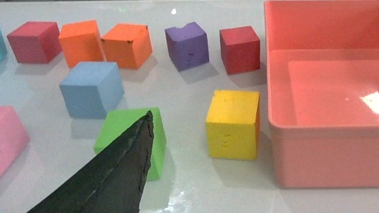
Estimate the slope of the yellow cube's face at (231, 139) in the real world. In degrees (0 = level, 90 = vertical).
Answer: 89 deg
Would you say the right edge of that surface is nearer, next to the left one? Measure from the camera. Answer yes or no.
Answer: Yes
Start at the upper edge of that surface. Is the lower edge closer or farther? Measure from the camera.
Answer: Farther
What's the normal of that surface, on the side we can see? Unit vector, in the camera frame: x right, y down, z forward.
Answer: (-0.22, 0.66, -0.71)
